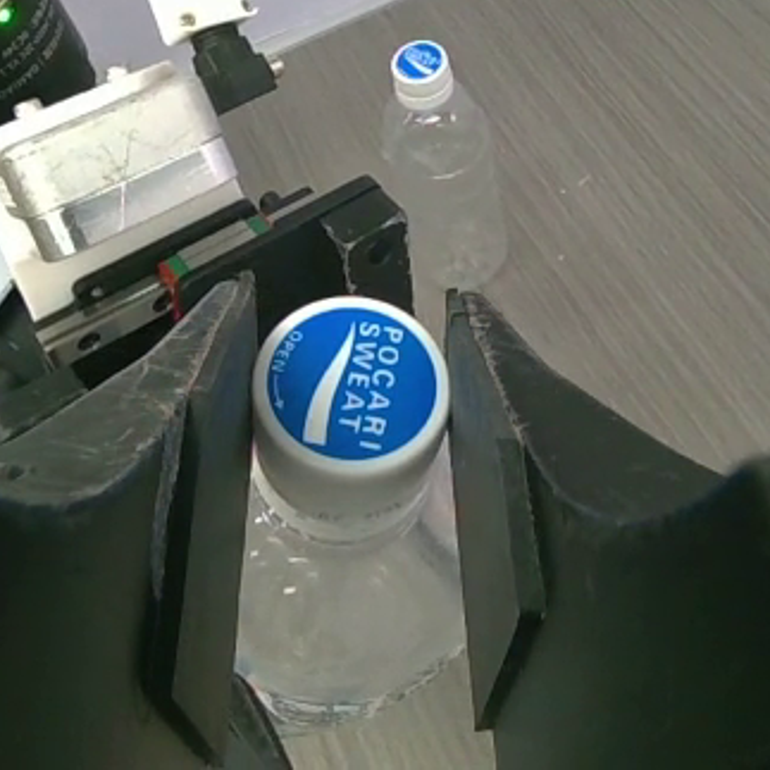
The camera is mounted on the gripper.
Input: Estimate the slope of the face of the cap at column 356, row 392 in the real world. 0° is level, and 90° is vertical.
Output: 16 degrees
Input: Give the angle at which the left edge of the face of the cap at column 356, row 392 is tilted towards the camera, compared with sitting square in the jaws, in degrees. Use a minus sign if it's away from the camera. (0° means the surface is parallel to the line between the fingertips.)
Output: 7
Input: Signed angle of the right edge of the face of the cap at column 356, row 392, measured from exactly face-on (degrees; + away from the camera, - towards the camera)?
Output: 7
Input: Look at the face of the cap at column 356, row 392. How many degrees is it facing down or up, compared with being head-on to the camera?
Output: up by 25 degrees
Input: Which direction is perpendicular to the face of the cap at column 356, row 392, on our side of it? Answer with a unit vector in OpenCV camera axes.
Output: [0.13, -0.43, -0.90]
